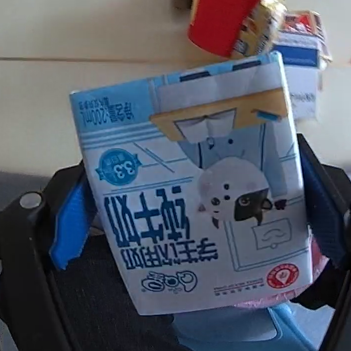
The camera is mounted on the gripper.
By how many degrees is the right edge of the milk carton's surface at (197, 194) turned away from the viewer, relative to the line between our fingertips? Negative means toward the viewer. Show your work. Normal (right, down, forward): x=-0.05, y=0.29, z=-0.96
Line between the fingertips: x=1.00, y=0.02, z=-0.07
Result: 1
